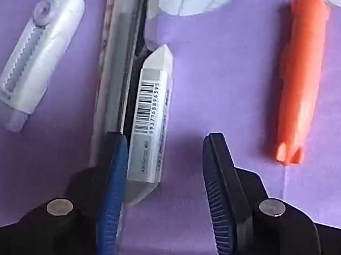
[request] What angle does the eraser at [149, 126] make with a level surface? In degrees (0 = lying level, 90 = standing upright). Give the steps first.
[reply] Ends: lower [139, 208]; upper [159, 44]
Axis, upper to lower (right, down, forward): (-0.11, 0.99, -0.06)
Up: (-0.33, -0.14, -0.93)
Result: 3 deg
